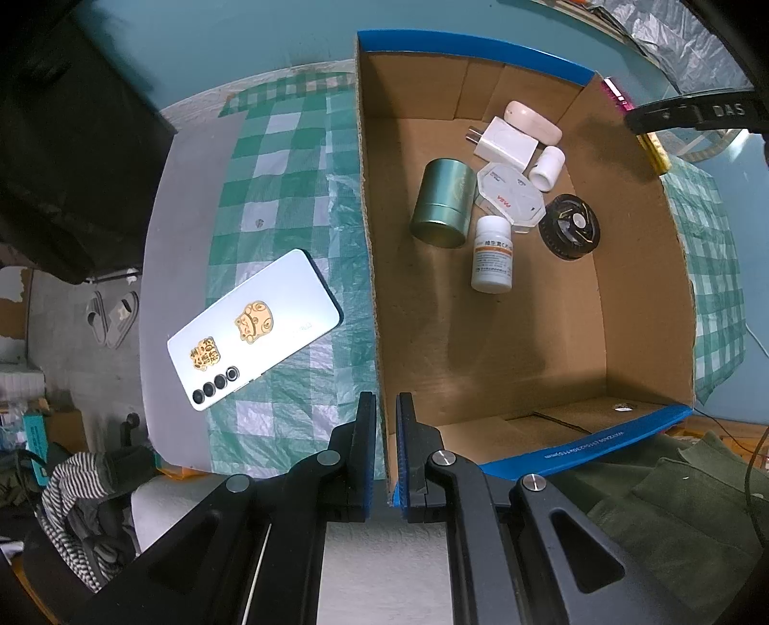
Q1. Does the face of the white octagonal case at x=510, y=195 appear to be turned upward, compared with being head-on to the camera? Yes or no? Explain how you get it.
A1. Normal (right, down, forward): x=-0.01, y=-0.12, z=-0.99
Result: Yes

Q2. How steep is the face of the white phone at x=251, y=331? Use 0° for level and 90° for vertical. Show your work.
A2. Normal (right, down, forward): x=0.03, y=-0.14, z=-0.99
Up: x=0.01, y=-0.13, z=-0.99
Result: 1°

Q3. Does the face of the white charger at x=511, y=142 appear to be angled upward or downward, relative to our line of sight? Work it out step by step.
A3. Normal (right, down, forward): x=-0.02, y=-0.12, z=-0.99
Result: Upward

